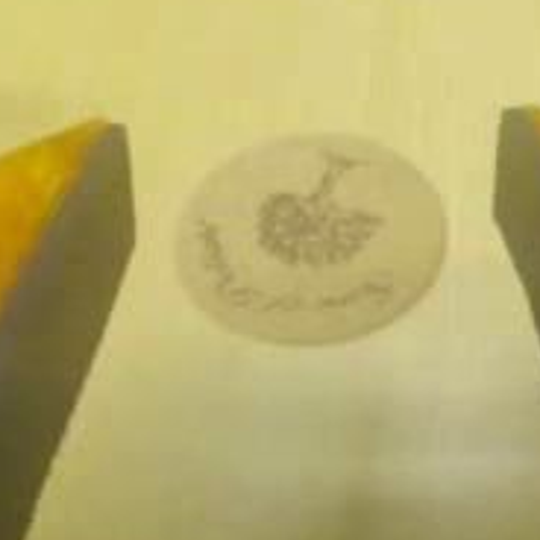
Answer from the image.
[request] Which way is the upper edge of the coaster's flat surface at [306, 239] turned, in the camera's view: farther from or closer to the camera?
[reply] farther
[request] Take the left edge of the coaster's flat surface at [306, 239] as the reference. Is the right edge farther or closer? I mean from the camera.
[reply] closer
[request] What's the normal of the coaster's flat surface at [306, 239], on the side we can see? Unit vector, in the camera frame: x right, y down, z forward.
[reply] [-0.24, -0.28, -0.93]
